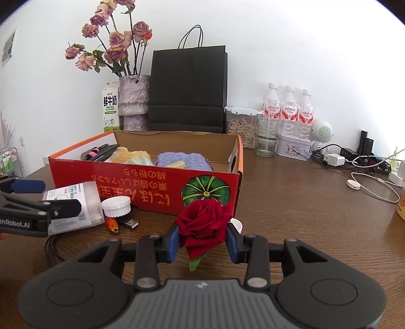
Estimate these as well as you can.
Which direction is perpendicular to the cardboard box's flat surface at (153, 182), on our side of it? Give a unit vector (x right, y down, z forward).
x=-0.16, y=0.38, z=-0.91
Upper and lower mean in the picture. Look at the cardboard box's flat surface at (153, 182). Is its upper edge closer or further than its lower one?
Closer.
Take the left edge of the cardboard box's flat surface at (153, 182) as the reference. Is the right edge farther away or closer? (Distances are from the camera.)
Closer.
